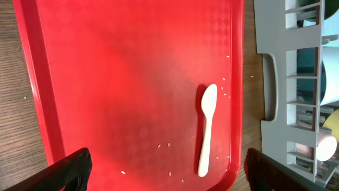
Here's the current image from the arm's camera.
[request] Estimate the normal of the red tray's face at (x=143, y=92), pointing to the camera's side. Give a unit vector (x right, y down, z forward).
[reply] x=0.54, y=0.12, z=-0.83
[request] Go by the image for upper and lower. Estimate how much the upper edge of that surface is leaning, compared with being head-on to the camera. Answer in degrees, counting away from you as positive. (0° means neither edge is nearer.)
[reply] -6
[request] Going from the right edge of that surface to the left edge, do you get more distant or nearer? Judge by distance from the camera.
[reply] Nearer
